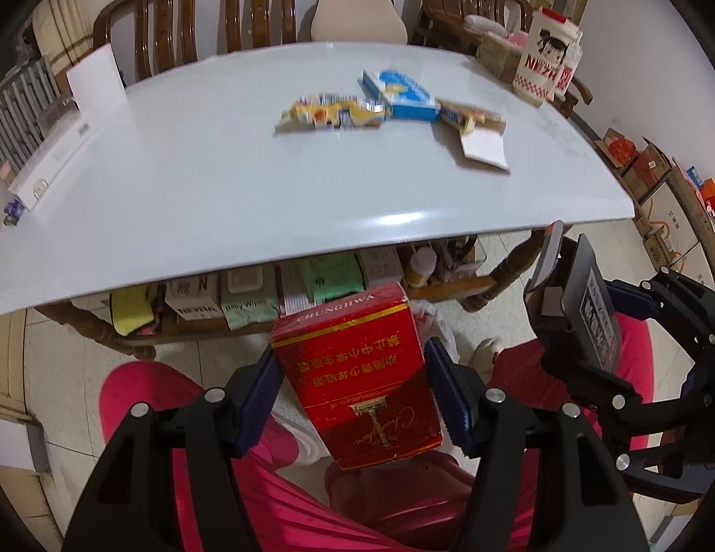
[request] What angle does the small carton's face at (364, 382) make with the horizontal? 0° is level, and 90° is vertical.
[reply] 39°
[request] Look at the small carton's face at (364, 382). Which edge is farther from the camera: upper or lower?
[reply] The lower edge
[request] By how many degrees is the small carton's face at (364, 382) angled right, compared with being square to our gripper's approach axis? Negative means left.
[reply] 2
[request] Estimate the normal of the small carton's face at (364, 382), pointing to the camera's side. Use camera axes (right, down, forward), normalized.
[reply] (0.06, 0.22, -0.97)
